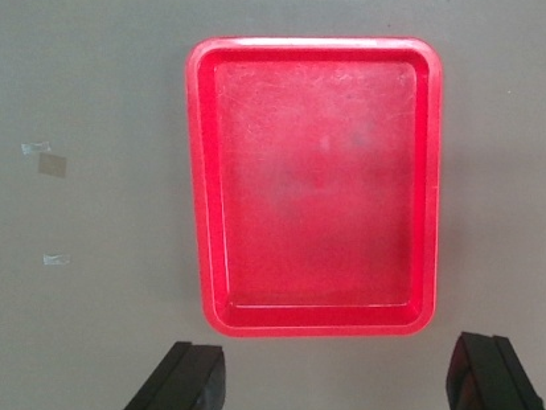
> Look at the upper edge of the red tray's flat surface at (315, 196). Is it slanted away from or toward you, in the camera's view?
toward me
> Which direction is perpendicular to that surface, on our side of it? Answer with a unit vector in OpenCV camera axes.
x=-0.16, y=0.25, z=-0.96
